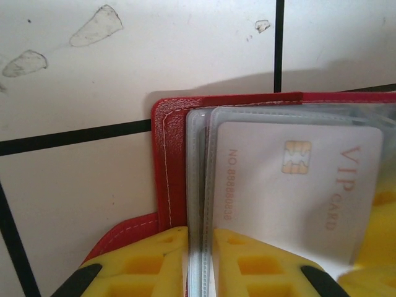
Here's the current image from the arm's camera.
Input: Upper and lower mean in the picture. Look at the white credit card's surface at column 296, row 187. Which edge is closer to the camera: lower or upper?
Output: upper
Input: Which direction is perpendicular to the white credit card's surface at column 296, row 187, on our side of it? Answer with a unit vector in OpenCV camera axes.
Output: [0.02, 0.22, -0.98]
